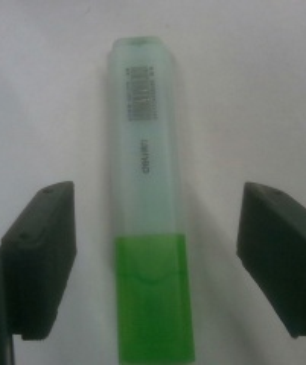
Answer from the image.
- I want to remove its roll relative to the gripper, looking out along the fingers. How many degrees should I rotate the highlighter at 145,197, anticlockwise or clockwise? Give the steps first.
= Ends: upper 136,37; lower 154,363
Axis, lower to upper (right, down, forward): (-0.06, -0.96, 0.28)
Fingers: (-0.08, -0.31, 0.95)
Result: Turn it clockwise by 3 deg.
